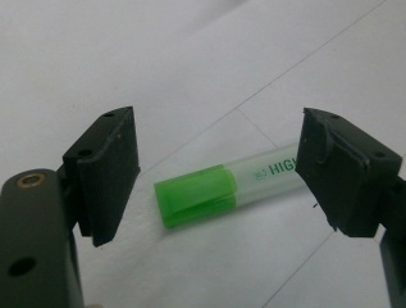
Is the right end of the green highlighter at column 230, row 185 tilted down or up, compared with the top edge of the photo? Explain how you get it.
Ends: right column 304, row 161; left column 159, row 209
Result: Up
